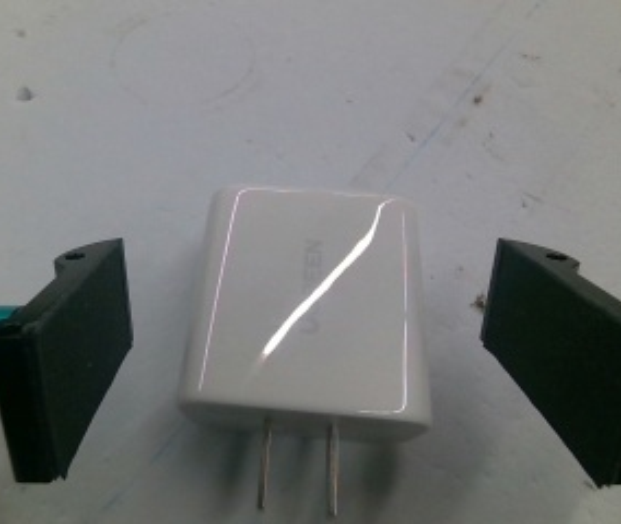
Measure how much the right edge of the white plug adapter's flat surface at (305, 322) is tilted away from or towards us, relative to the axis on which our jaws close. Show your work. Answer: Normal (right, down, forward): [0.09, -0.48, -0.88]
Line between the fingertips: [1.00, 0.00, 0.10]
Result: 0 deg
